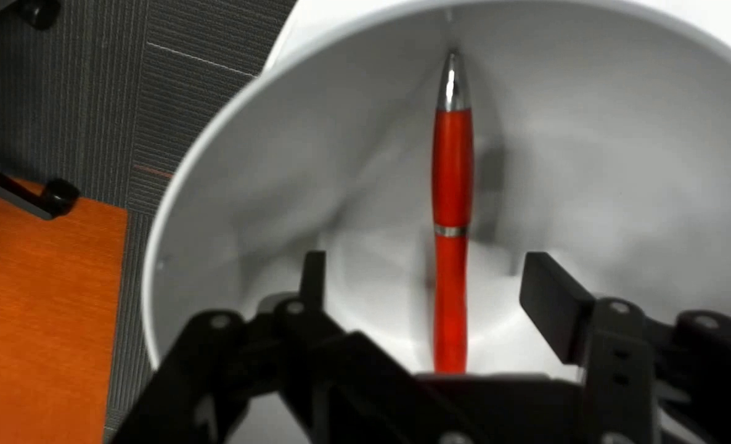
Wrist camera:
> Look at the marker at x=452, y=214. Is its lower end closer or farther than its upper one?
farther
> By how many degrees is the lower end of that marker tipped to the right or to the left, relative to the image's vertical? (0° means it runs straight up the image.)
1 degree left
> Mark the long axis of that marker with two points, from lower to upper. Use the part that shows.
x=449, y=374 and x=455, y=50
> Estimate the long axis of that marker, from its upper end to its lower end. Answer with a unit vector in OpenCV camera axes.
(0.06, 0.91, 0.42)
